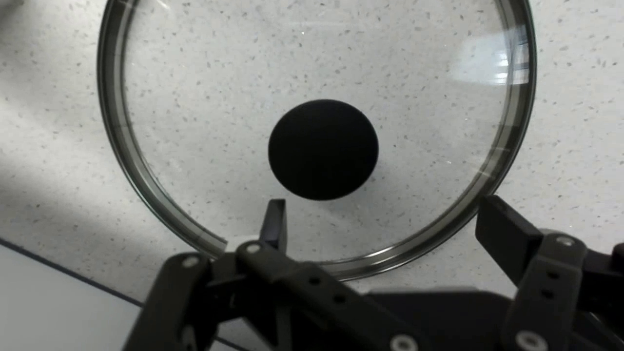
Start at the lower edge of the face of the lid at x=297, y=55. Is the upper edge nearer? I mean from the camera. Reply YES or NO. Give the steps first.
Normal (right, down, forward): x=0.02, y=0.46, z=-0.89
Result: YES
